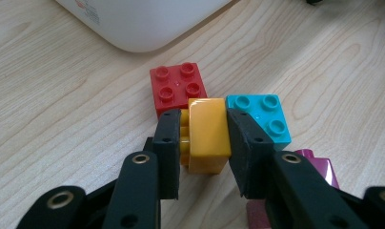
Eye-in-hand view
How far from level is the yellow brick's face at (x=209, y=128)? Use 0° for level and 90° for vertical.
6°
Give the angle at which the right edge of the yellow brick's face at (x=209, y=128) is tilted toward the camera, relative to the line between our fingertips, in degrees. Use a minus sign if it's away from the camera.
-5
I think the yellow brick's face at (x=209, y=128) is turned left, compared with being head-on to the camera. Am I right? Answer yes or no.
no
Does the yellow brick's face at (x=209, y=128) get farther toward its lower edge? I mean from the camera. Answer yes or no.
no
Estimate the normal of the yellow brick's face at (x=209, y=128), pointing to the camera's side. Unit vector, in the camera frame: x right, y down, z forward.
x=0.13, y=-0.44, z=-0.89
